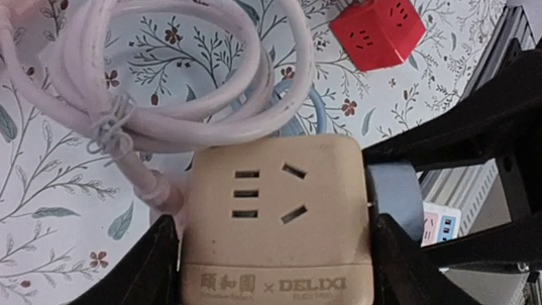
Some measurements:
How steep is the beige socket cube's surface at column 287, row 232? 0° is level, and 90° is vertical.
48 deg
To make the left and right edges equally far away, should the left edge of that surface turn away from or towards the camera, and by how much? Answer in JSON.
{"turn": "towards", "degrees": 5}
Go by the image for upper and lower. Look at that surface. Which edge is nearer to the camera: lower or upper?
lower
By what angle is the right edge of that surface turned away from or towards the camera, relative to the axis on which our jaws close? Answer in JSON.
{"direction": "towards", "degrees": 7}
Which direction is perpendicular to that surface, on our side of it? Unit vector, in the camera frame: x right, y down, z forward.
x=-0.13, y=-0.47, z=-0.87
